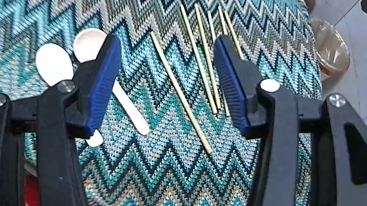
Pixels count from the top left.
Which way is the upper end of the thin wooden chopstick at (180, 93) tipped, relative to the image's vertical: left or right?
Left
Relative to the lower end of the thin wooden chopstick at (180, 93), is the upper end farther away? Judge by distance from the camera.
Yes
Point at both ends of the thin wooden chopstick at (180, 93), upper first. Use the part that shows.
(150, 31) and (211, 153)
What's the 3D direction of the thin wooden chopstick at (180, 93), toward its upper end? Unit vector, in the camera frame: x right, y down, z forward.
(-0.42, -0.89, 0.16)
